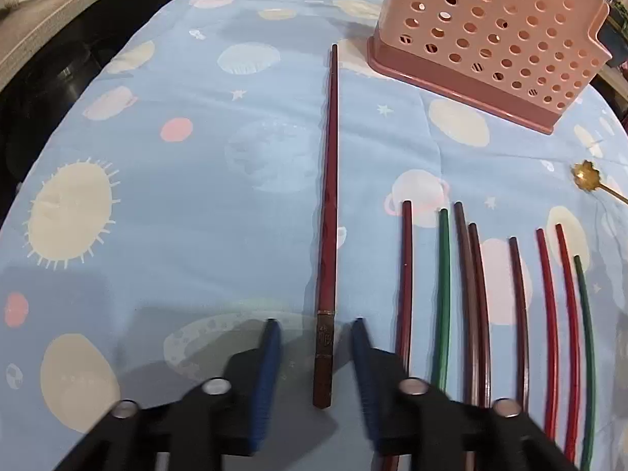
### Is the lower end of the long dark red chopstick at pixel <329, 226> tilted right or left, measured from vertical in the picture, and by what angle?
2° left.

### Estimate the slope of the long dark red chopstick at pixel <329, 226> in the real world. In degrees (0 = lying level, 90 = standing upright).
0°.

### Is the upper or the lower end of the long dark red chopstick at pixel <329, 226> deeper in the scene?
Upper.

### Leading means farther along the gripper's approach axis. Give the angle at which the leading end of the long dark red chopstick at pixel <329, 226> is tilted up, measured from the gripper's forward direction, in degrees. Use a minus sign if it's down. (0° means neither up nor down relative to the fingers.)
51

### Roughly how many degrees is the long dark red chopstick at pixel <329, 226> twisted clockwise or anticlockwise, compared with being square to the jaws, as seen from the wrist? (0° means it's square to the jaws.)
4° clockwise.

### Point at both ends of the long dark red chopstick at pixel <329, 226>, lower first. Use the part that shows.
<321, 409> and <333, 44>

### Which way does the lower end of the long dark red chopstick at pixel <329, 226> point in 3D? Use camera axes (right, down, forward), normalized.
(-0.05, 0.90, -0.43)

